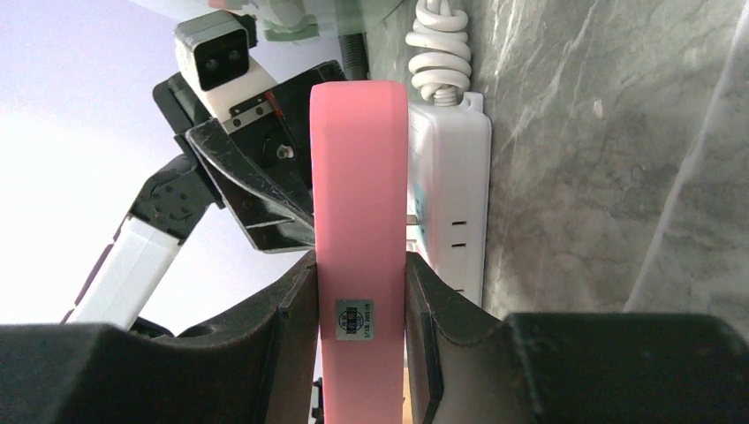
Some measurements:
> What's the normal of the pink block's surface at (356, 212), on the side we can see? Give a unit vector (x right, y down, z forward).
x=-0.01, y=0.28, z=-0.96
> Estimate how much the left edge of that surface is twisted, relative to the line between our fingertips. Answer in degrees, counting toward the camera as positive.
1
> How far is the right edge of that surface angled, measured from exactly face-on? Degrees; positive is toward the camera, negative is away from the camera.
3
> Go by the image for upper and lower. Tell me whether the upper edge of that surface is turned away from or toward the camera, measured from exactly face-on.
Toward.
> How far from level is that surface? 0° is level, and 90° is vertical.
83 degrees.
